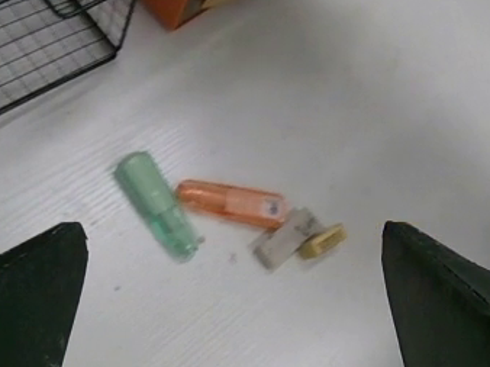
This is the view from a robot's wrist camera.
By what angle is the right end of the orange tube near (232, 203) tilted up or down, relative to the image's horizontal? down by 13 degrees
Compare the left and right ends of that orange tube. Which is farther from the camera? right
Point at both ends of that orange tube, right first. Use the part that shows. (286, 216) and (177, 190)
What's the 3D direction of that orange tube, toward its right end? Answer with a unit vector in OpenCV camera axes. x=0.95, y=0.23, z=0.22
